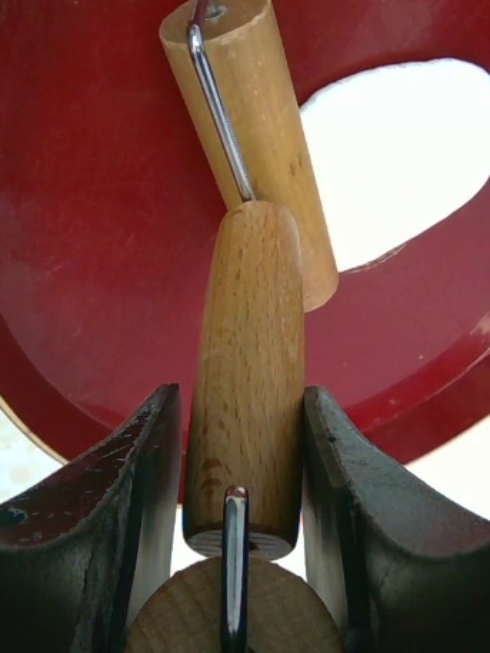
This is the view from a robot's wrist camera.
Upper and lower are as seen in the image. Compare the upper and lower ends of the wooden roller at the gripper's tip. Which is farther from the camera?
upper
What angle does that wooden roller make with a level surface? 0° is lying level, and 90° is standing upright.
62 degrees
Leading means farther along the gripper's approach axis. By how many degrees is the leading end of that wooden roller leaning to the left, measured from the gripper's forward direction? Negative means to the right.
-2
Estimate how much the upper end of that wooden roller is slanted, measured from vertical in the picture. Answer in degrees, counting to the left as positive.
-3
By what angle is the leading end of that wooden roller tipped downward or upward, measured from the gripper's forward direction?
up by 1 degree
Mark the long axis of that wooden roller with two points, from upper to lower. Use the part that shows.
(258,202) and (238,557)
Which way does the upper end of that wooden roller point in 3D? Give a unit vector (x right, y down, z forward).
(0.05, -0.79, 0.61)
